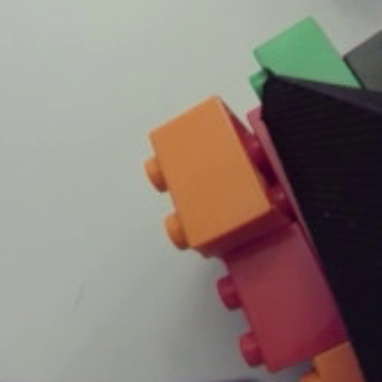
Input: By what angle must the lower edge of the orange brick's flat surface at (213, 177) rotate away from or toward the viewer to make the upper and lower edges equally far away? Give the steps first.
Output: Normal (right, down, forward): x=-0.43, y=-0.25, z=-0.87
Result: Turn it 17° away from the viewer.
